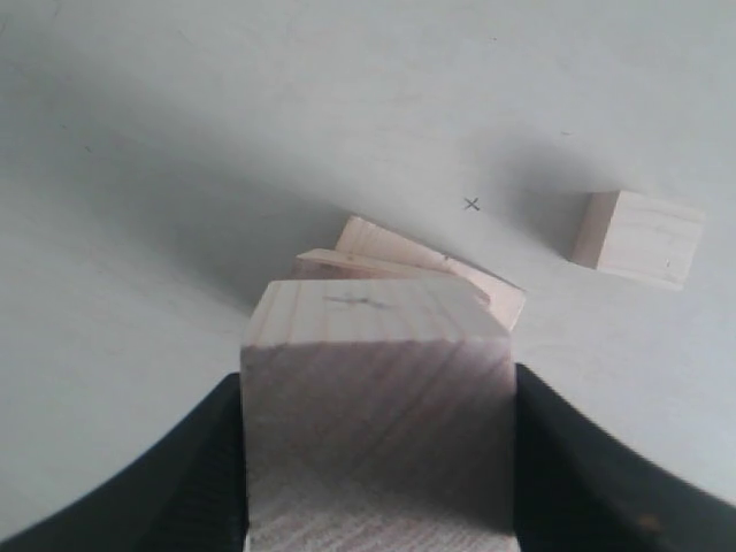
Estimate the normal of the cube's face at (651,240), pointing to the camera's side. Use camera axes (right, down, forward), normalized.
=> (-0.04, 0.10, -0.99)
